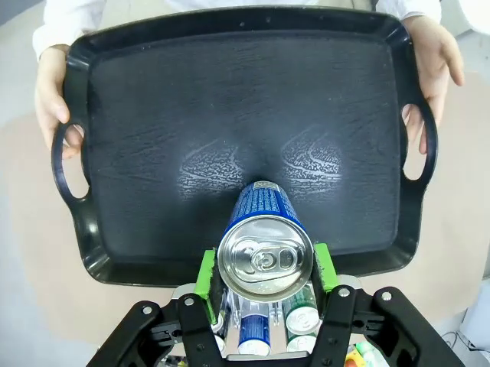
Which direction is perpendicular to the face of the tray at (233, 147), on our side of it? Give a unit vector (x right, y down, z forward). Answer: (-0.04, 0.18, -0.98)
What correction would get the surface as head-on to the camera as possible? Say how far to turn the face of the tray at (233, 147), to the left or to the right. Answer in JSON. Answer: {"turn": "right", "degrees": 4}
